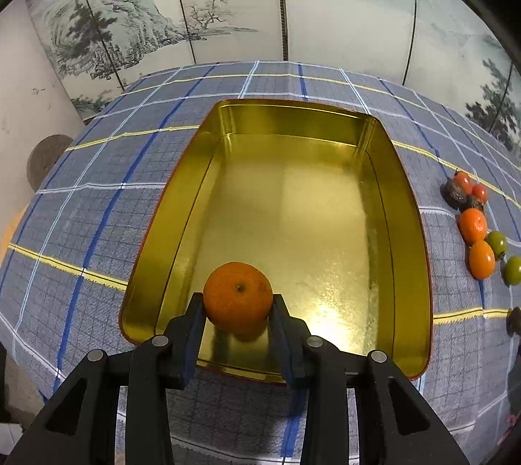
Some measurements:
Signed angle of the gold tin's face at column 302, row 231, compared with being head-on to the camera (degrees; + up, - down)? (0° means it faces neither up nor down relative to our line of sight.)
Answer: 31
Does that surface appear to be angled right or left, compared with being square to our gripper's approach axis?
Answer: Left
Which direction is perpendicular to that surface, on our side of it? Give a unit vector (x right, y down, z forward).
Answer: (-0.01, -0.50, -0.87)
